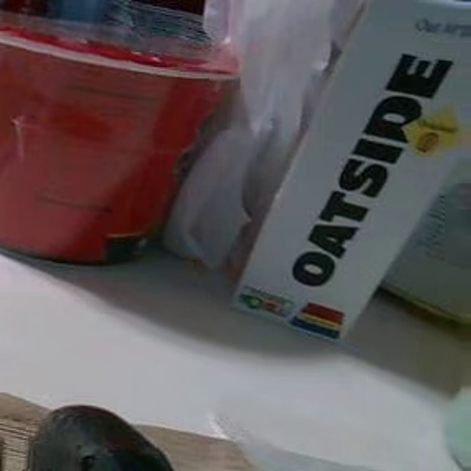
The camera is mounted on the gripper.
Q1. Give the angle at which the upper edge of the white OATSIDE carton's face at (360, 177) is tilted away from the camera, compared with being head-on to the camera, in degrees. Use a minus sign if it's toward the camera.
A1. -18

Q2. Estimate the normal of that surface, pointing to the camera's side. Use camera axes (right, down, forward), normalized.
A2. (-0.17, 0.37, -0.91)

